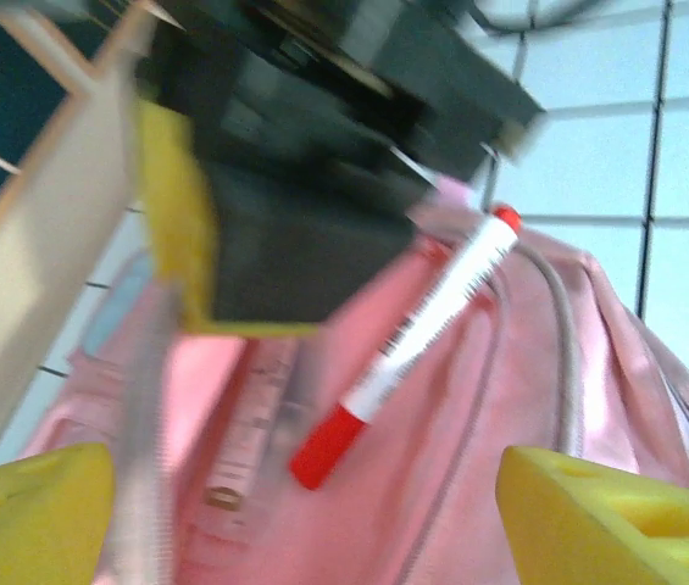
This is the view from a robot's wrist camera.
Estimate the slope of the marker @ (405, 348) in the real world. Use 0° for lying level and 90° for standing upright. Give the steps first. Ends: upper (515, 210); lower (298, 481)
Axis, lower to upper (right, down, forward): x=0.61, y=-0.79, z=-0.07
Up: x=-0.35, y=-0.48, z=-0.80
Result: 13 deg.
